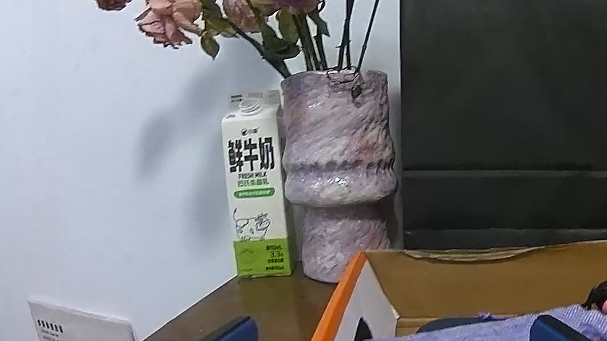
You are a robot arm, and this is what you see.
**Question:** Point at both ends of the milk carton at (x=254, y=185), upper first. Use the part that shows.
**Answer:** (x=247, y=92) and (x=266, y=278)

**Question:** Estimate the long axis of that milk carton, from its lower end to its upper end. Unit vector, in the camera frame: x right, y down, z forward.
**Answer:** x=-0.09, y=-0.99, z=-0.05

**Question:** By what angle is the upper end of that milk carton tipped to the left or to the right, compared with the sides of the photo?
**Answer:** Left by 6°

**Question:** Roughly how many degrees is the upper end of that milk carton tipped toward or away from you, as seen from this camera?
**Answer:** Toward by 4°

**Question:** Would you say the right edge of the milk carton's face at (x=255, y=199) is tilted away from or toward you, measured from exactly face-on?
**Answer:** Toward

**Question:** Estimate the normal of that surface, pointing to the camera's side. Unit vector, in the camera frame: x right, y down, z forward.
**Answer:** x=-0.13, y=0.07, z=-0.99

